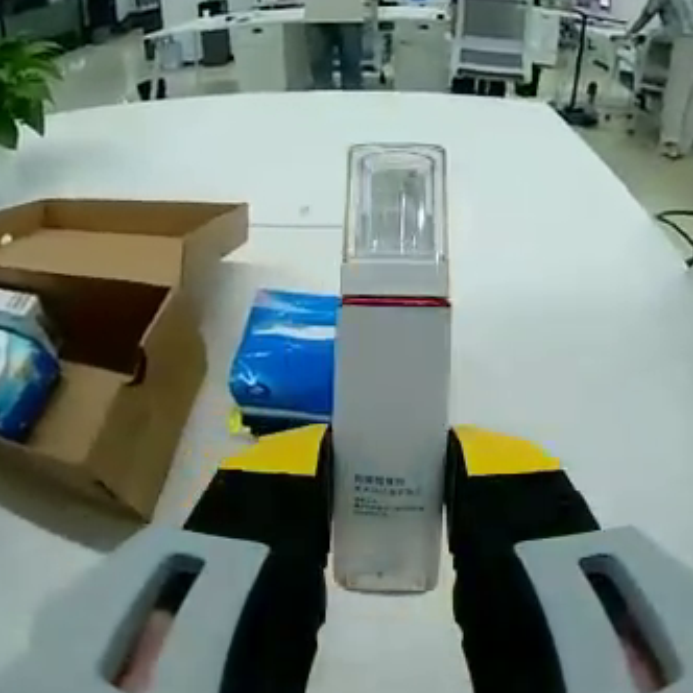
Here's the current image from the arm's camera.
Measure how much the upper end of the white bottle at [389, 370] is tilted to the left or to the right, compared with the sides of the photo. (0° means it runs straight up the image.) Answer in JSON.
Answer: {"direction": "right", "degrees": 1}
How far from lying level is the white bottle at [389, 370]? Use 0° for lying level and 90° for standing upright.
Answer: 42°
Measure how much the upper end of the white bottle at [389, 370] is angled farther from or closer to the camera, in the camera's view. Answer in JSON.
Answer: {"direction": "closer", "degrees": 4}
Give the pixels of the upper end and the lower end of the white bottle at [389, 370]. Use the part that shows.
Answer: [391, 143] and [383, 592]
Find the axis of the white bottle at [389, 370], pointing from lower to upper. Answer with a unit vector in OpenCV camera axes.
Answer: (0.03, -1.00, -0.01)
